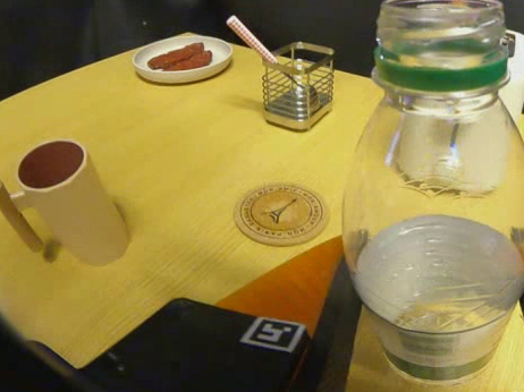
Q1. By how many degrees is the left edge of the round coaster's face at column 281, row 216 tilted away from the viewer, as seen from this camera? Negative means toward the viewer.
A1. 7

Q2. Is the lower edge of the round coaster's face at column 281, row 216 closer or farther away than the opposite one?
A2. Closer

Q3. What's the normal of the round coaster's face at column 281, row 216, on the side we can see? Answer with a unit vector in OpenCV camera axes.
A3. [-0.11, -0.71, -0.69]

